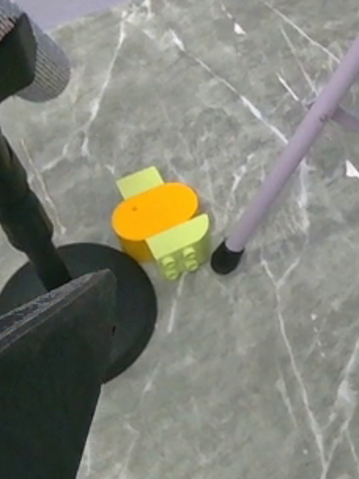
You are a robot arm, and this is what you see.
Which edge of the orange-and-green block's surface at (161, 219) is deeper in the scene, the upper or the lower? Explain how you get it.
Normal (right, down, forward): [-0.13, -0.49, -0.86]
Result: Upper
